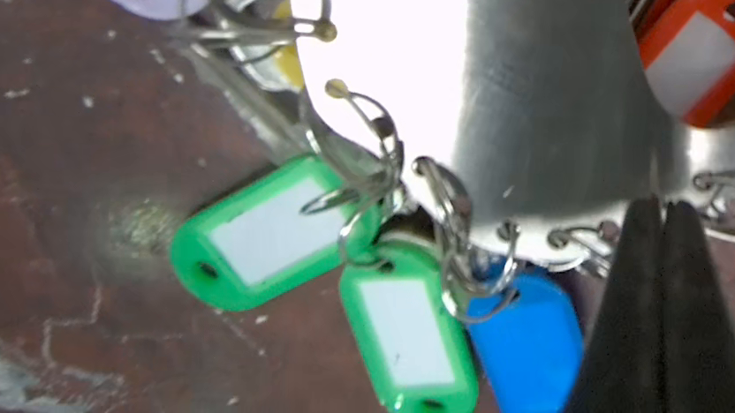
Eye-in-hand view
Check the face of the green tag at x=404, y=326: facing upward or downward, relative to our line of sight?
down
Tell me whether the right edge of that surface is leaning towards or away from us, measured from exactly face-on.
towards
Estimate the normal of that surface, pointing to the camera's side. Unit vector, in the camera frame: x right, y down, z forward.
x=-0.41, y=0.65, z=-0.64
